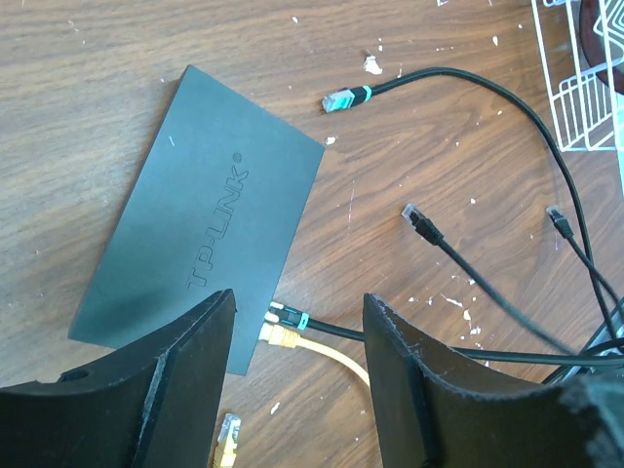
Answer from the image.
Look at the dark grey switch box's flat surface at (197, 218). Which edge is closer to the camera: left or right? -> left
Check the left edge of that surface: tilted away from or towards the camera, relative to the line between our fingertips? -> towards
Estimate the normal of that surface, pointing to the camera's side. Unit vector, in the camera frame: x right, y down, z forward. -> (0.52, 0.01, -0.85)
